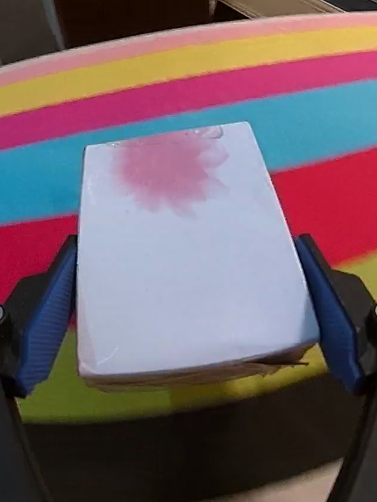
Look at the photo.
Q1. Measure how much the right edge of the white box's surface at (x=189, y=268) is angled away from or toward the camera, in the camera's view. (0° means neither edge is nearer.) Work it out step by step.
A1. Normal (right, down, forward): x=-0.08, y=-0.46, z=-0.89
Result: 5° toward

